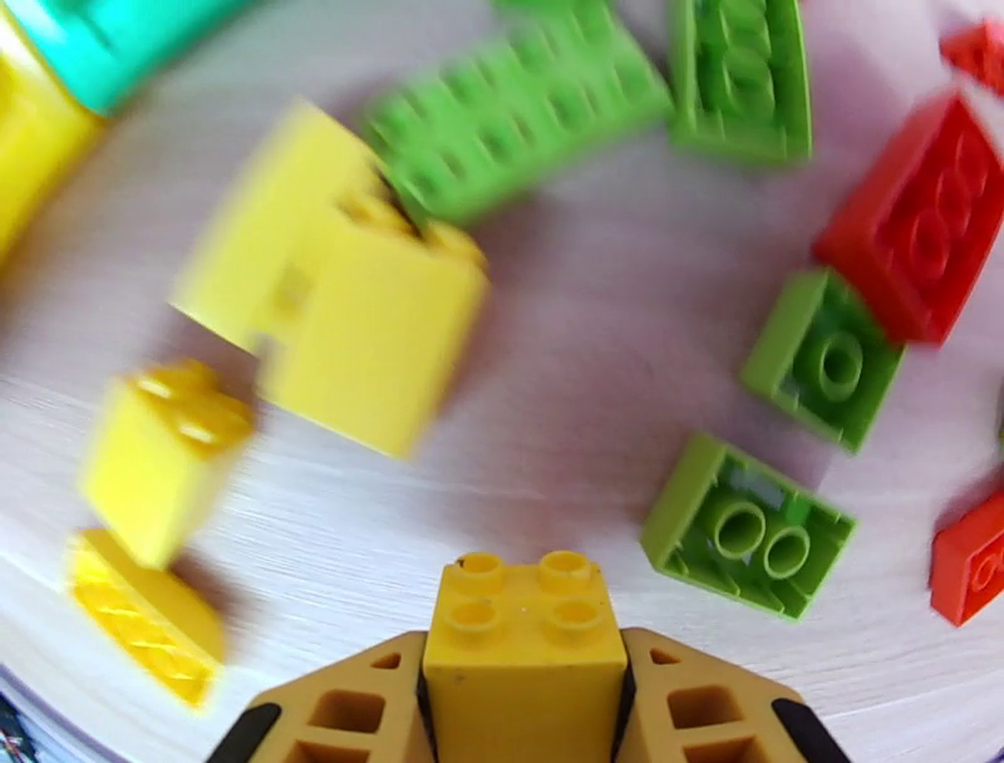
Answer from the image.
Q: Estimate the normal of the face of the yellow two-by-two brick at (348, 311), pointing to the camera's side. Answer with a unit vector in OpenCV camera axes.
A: [-0.03, 0.13, -0.99]
